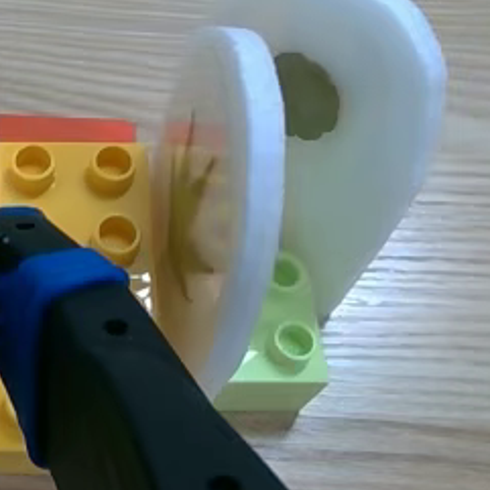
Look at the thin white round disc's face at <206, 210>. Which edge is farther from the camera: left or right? left
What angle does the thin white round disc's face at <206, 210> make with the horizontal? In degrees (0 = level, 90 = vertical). 85 degrees
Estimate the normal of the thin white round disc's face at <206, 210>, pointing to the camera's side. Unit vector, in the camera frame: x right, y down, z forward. (-0.94, -0.03, -0.35)
